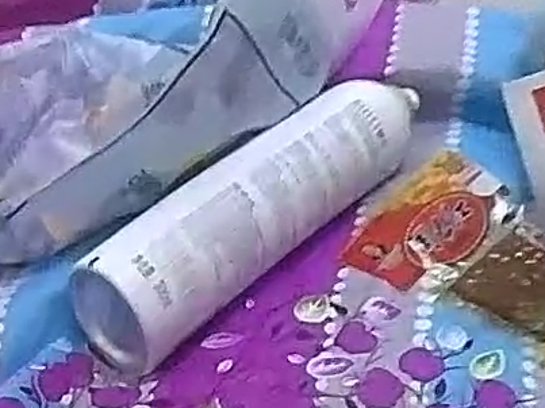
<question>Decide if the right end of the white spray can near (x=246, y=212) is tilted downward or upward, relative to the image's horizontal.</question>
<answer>upward</answer>
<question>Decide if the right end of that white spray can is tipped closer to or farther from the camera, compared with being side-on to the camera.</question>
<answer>farther from the camera</answer>
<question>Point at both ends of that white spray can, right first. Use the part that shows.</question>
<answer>(x=413, y=92) and (x=89, y=342)</answer>
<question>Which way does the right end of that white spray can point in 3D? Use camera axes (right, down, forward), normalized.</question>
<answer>(0.64, -0.47, 0.60)</answer>
